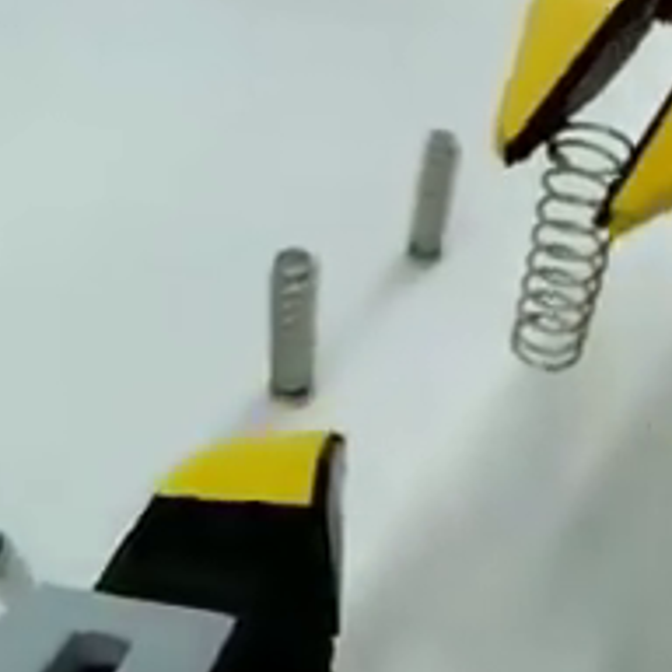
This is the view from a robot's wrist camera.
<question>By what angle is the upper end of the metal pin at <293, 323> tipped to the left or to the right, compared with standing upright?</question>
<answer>2 degrees to the right</answer>
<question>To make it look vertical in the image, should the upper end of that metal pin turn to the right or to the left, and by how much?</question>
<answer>turn it 2 degrees to the left</answer>
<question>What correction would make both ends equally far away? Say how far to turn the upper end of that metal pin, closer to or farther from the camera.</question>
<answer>turn it 44 degrees farther from the camera</answer>
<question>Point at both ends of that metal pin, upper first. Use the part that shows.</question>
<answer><296, 249> and <291, 398></answer>
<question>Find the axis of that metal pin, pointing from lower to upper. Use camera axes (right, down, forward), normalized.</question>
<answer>x=0.07, y=-0.72, z=-0.69</answer>
